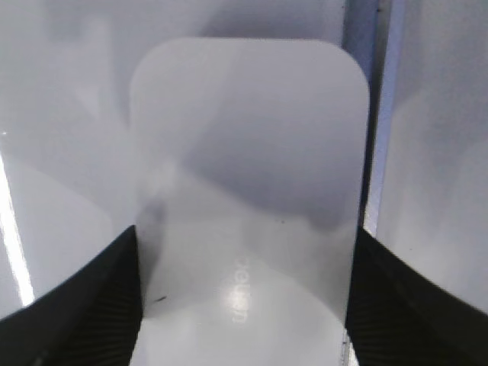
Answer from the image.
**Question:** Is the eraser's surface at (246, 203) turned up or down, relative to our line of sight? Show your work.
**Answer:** Normal (right, down, forward): [-0.04, 0.29, -0.96]
Result: down

